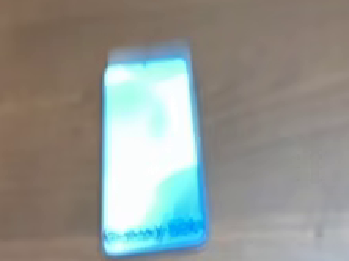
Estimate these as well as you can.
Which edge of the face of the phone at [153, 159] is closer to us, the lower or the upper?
lower
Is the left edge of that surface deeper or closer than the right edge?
deeper
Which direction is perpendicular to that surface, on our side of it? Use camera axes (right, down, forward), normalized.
x=-0.11, y=-0.44, z=-0.89
